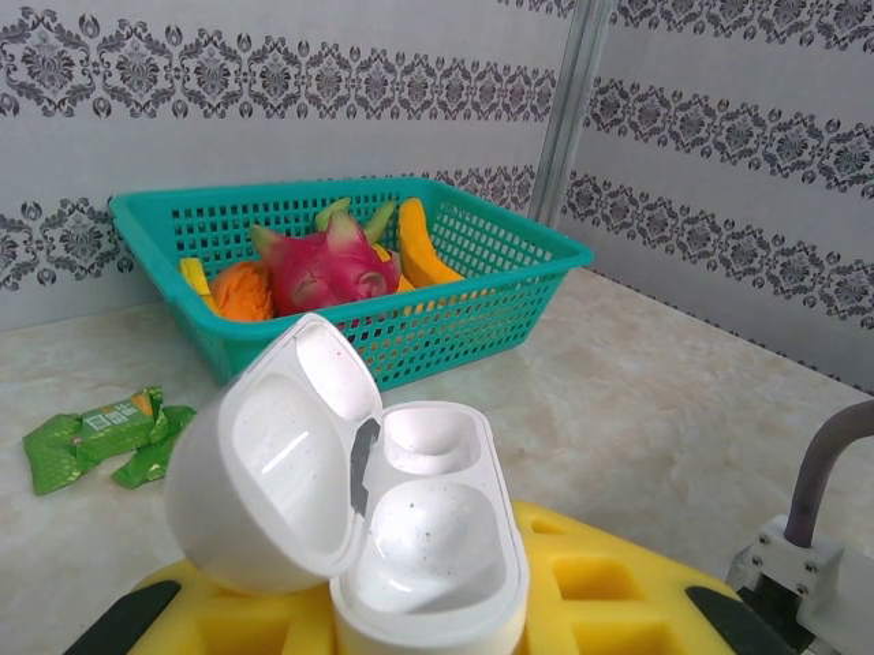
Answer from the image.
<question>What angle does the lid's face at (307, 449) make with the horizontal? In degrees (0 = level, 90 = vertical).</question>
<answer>47°</answer>
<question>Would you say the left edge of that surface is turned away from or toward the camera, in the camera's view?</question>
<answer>toward</answer>
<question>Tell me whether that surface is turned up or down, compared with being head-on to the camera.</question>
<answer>up</answer>
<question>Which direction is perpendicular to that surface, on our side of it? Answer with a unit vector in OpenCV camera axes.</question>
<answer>[0.81, -0.56, -0.16]</answer>
